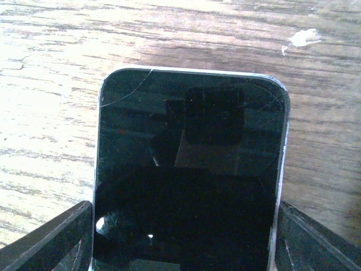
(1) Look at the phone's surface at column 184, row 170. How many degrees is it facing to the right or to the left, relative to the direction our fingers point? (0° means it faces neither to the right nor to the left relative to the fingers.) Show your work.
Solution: Normal (right, down, forward): (-0.13, 0.03, -0.99)
Fingers: (0.01, -0.42, 0.91)
Result: 7 degrees to the left
